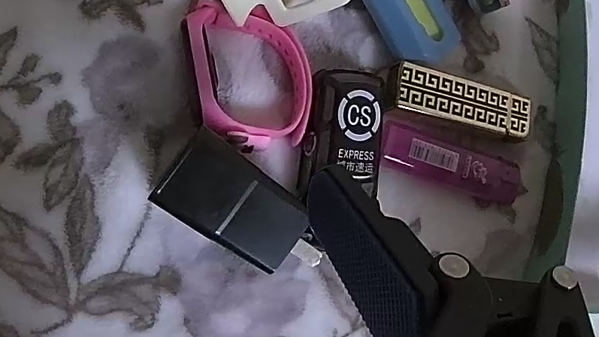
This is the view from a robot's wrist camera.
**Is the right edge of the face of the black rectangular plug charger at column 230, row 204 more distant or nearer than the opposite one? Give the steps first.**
Normal (right, down, forward): (0.30, 0.03, -0.95)
Result: more distant

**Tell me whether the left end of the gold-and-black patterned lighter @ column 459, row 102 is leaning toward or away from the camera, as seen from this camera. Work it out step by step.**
Ends: left column 386, row 79; right column 531, row 124
Axis, right to left (right, down, forward): (-0.93, -0.26, -0.24)
Result: toward

